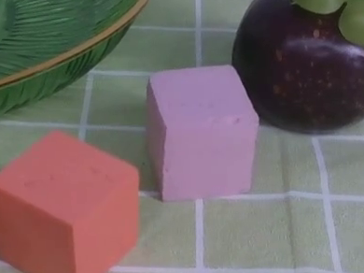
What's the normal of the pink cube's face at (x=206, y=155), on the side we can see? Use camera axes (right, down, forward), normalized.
(0.14, 0.61, -0.78)

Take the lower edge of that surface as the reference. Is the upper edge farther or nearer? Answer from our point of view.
Nearer

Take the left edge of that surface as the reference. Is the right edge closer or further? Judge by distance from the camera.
Further

